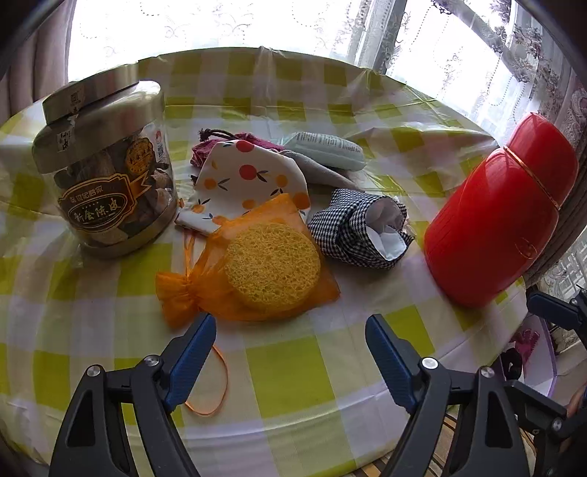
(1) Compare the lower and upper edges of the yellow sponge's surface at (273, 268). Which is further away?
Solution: The upper edge.
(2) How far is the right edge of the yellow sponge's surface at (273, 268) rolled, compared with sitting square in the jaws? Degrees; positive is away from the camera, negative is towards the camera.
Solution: 11
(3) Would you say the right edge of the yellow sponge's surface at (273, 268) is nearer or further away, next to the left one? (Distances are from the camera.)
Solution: Further away.
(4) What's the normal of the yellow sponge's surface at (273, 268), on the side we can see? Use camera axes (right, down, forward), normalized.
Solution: [0.23, -0.54, -0.81]
